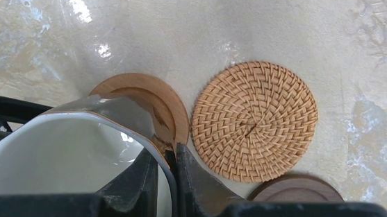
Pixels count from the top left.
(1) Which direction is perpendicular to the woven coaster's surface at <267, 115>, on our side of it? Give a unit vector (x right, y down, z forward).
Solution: [0.04, 0.17, -0.99]
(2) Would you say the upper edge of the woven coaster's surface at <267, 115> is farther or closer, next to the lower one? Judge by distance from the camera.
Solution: Closer.
